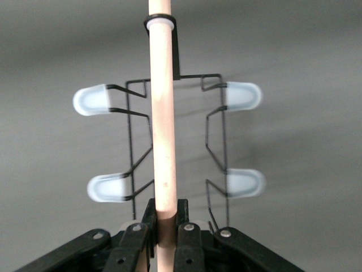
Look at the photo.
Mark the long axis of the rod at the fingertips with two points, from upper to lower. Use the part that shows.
(159, 20) and (169, 271)
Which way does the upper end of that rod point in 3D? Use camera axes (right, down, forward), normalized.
x=-0.04, y=-1.00, z=-0.04
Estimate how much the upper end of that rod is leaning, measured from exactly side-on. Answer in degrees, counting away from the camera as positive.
-6
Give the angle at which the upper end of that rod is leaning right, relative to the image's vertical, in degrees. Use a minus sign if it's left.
-2
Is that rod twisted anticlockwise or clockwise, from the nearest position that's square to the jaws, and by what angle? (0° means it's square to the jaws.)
Anticlockwise by 1 degree.
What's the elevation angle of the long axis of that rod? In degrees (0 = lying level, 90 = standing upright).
8 degrees.
